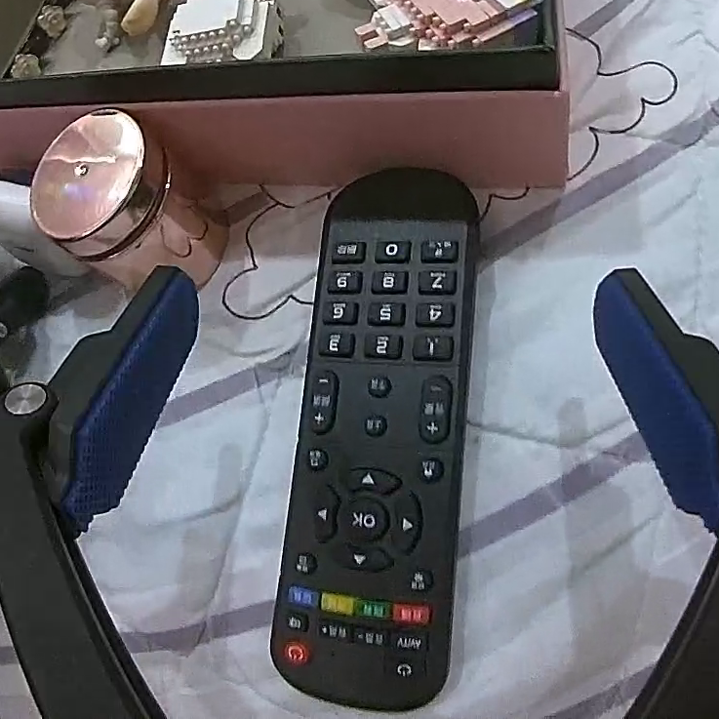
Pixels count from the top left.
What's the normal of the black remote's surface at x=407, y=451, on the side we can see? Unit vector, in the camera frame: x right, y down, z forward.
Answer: (-0.28, -0.21, -0.94)
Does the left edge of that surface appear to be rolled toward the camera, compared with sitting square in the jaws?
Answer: No.
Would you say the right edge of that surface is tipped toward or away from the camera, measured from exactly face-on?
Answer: Toward the camera.
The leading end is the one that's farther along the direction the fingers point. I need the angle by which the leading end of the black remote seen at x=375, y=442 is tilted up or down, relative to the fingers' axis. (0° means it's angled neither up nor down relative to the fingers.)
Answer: 42 deg up.
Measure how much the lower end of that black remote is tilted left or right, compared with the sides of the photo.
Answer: 6 deg left.
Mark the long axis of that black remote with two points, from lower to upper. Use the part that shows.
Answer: x=345, y=706 and x=402, y=167
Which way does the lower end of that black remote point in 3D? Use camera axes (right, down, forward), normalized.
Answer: (-0.11, 0.98, -0.17)
